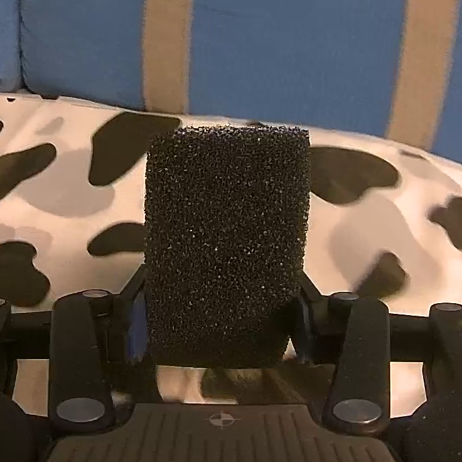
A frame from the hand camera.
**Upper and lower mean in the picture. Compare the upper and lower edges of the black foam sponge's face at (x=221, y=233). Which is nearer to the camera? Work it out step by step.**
Normal (right, down, forward): x=-0.01, y=0.14, z=-0.99
Result: upper

